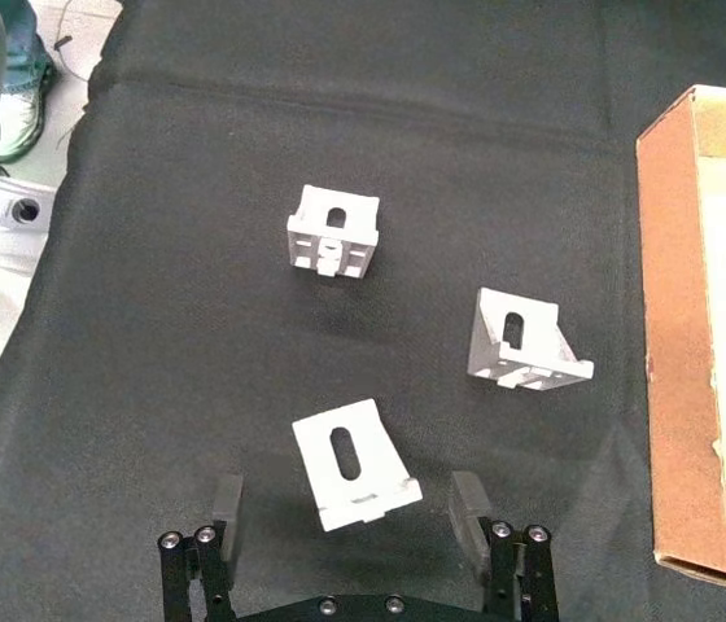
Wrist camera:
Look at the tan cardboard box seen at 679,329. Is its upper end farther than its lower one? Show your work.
Ends: upper 676,90; lower 684,574
Axis, lower to upper (right, down, forward): [0.12, -0.96, 0.24]
Result: yes
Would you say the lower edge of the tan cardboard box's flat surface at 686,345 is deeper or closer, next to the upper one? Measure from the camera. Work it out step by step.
Normal (right, down, forward): [-0.99, -0.13, -0.08]
Result: closer
